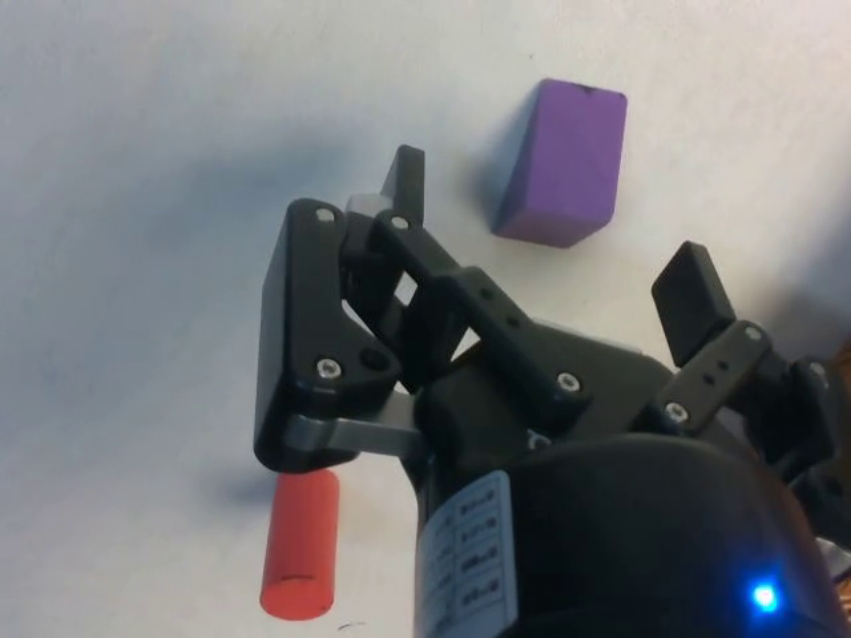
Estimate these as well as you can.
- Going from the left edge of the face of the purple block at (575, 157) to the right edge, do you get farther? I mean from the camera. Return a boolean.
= true
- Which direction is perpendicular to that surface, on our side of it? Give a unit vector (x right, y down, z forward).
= [0.13, -0.01, -0.99]
